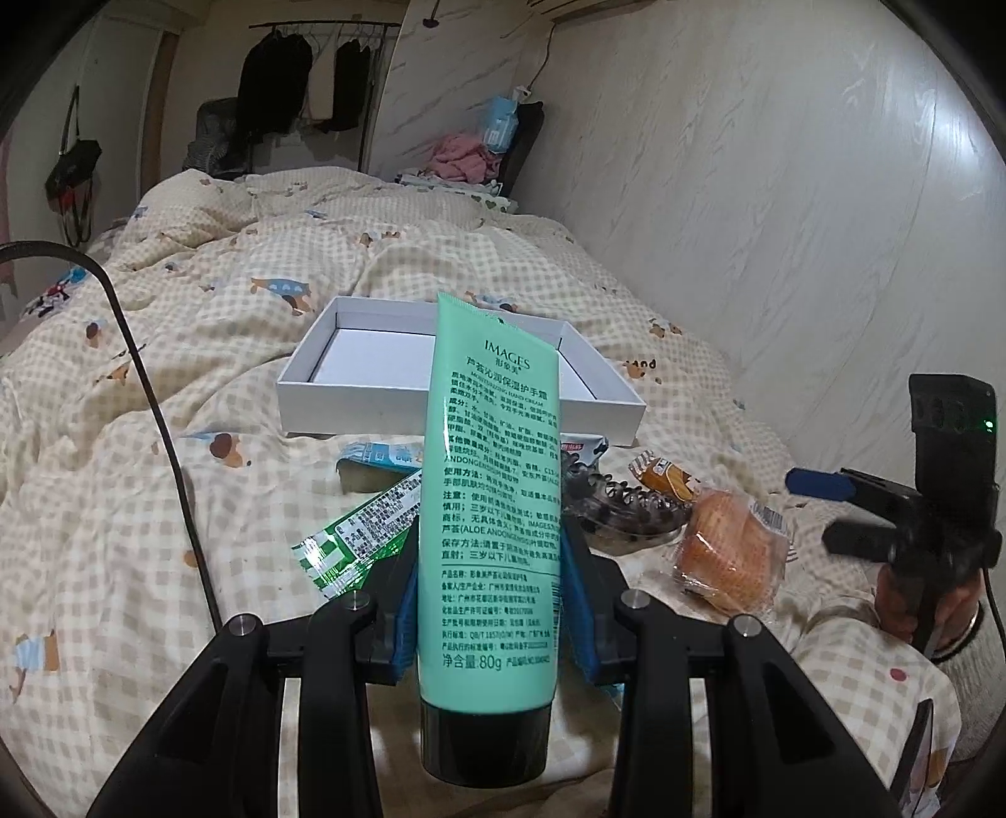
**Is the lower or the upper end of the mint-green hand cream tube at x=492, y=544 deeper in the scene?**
upper

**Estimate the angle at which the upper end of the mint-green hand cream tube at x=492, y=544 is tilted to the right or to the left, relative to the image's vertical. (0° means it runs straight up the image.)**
2 degrees right

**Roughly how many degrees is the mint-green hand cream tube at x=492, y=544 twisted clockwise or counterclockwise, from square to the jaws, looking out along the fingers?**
3 degrees CW

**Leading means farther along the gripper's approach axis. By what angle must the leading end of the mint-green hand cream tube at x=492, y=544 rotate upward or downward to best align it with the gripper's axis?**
turn it 46 degrees down

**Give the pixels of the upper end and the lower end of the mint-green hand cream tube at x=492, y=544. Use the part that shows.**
x=499, y=294 and x=483, y=787

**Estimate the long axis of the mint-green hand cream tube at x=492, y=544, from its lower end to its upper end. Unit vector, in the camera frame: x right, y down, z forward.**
(0.02, -0.85, 0.52)

